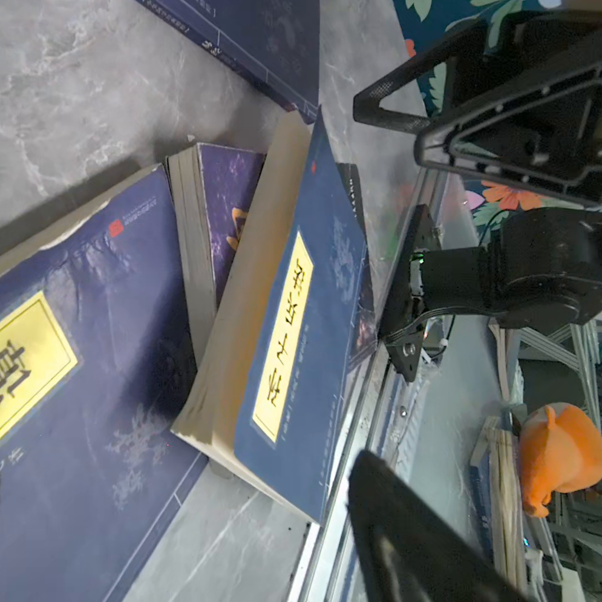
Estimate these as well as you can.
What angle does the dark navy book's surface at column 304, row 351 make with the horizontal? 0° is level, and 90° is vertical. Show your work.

Normal (right, down, forward): [0.92, 0.02, -0.39]
Up: [0.86, -0.04, -0.51]
Result: 8°

